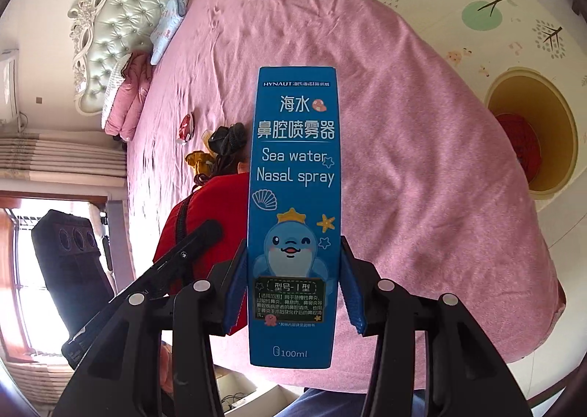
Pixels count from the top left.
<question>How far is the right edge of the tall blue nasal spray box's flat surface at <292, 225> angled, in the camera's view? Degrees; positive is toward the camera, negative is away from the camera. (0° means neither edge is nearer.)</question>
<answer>3</answer>
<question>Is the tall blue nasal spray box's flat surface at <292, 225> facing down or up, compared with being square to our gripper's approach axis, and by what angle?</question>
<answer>23° up</answer>
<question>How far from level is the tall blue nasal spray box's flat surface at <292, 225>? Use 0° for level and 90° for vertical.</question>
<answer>39°</answer>
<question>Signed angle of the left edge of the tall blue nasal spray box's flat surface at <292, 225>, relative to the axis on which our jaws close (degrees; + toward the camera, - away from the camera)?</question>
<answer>-3</answer>
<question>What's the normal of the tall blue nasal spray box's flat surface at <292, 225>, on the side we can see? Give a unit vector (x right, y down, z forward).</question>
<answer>[-0.04, -0.05, -1.00]</answer>
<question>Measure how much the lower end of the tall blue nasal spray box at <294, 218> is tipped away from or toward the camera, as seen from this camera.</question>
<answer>0°</answer>
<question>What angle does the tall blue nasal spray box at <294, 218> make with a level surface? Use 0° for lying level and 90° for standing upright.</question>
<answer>5°</answer>
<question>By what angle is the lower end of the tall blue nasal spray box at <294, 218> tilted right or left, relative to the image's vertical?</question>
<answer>2° left</answer>
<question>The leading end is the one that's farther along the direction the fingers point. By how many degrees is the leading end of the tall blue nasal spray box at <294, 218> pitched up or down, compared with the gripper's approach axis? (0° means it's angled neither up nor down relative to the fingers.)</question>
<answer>67° up</answer>
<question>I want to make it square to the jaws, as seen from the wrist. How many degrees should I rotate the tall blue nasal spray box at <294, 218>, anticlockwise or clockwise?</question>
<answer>turn it 2° anticlockwise</answer>
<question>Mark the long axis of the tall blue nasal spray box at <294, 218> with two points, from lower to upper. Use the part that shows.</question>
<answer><289, 369> and <298, 65></answer>
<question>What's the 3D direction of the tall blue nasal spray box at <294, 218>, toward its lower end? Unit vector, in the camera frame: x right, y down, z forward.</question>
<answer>[-0.03, 1.00, -0.05]</answer>
